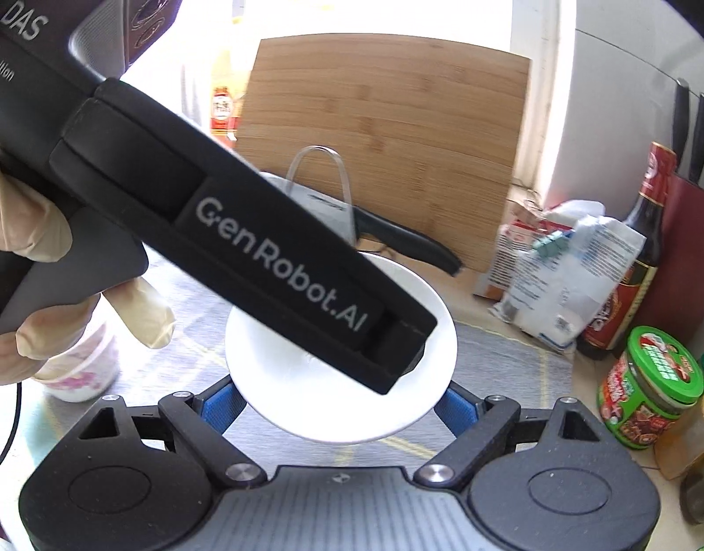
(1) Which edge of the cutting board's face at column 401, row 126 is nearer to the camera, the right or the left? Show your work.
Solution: Normal (right, down, forward): x=-0.35, y=0.18, z=-0.92
Result: the right edge
